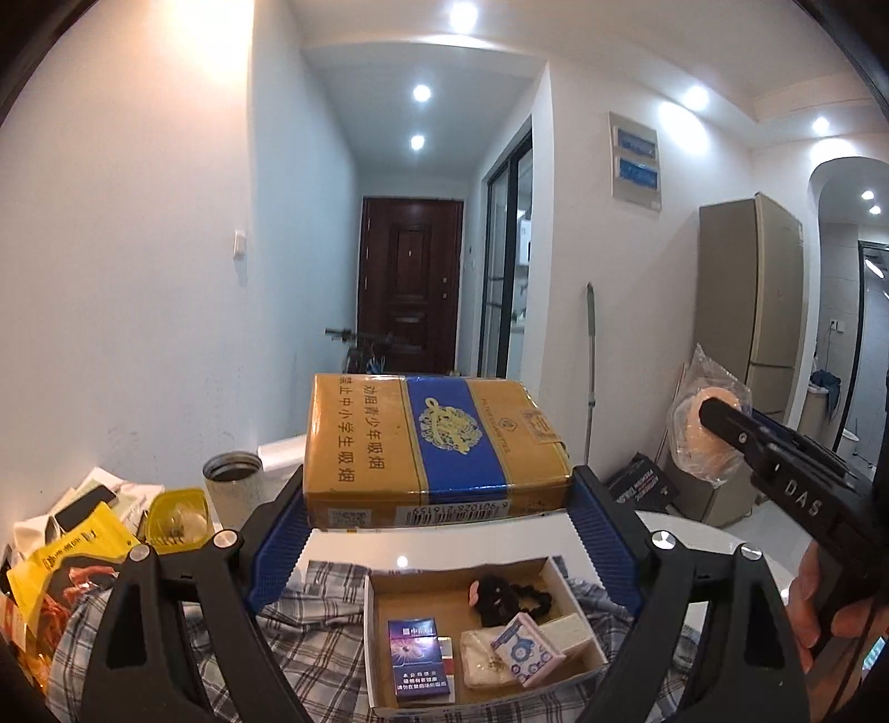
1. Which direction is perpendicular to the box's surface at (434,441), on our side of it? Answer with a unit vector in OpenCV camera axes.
(0.18, -0.80, -0.57)
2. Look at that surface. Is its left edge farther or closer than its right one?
Closer
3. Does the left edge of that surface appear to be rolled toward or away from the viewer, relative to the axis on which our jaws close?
Toward
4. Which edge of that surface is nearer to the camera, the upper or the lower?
Lower
